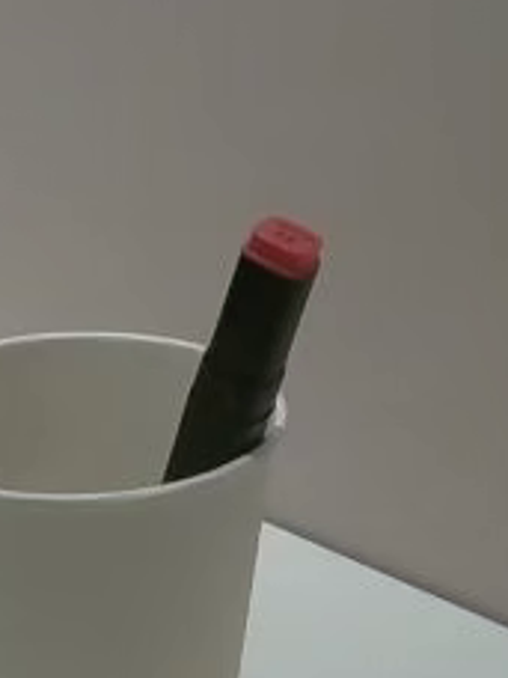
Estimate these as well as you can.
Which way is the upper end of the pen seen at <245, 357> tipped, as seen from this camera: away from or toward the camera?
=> Toward
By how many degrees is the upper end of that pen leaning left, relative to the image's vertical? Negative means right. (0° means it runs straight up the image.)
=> -22
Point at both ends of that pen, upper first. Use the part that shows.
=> <298, 224> and <191, 489>
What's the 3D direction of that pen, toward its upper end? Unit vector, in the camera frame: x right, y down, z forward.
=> [0.34, -0.83, -0.44]
